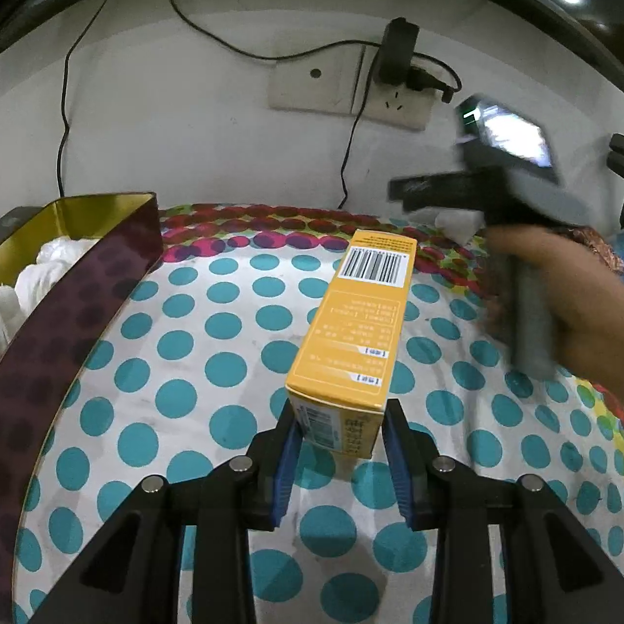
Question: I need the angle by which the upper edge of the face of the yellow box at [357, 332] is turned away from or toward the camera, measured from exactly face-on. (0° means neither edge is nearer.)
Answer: 38 degrees away from the camera

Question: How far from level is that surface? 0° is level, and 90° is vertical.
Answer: 11 degrees

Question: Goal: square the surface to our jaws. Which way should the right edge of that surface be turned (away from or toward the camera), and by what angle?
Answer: turn it 1 degree away from the camera

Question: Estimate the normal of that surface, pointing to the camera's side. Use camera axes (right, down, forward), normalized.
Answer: x=-0.07, y=-0.67, z=-0.74

